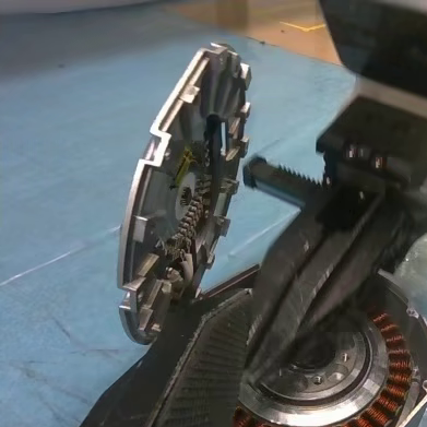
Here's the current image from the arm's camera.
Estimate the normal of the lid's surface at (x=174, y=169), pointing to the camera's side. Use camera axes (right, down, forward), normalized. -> x=0.90, y=0.27, z=-0.35
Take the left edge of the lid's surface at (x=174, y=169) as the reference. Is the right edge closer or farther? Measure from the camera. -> Farther
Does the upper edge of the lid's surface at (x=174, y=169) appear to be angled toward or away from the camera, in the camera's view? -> Toward
